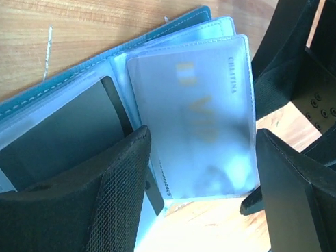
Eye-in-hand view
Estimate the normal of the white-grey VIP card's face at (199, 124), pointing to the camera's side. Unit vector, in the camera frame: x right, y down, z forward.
x=-0.15, y=0.45, z=-0.88

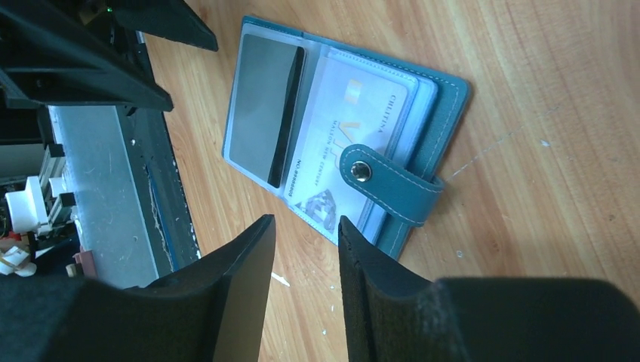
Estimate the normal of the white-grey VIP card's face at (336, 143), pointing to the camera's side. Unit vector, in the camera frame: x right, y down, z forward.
x=-0.65, y=0.16, z=-0.74

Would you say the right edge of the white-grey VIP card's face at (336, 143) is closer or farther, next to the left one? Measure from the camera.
Closer

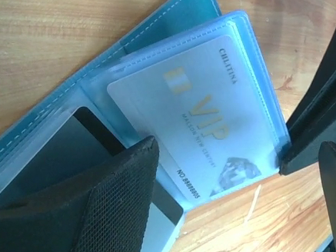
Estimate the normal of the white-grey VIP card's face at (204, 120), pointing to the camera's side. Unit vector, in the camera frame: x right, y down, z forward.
x=0.11, y=0.51, z=-0.85

